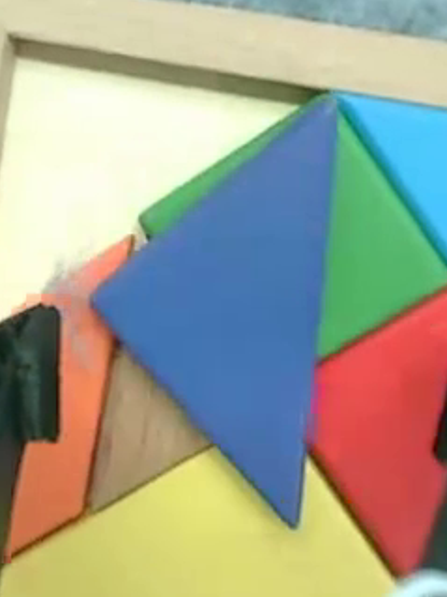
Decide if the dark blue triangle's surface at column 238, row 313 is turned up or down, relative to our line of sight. down
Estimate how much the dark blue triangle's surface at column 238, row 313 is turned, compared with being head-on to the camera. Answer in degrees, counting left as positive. 1
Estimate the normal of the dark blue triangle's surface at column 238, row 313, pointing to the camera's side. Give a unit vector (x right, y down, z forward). x=-0.04, y=0.22, z=-0.97
